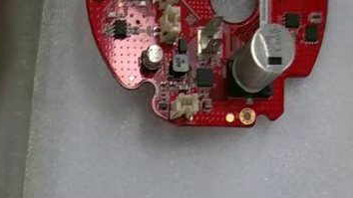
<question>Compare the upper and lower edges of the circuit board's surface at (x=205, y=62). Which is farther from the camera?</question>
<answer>upper</answer>
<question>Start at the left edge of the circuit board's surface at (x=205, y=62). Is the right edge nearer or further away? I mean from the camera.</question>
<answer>further away</answer>
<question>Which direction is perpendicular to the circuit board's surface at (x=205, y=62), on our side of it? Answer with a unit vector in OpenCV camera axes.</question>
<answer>x=0.31, y=-0.36, z=-0.88</answer>
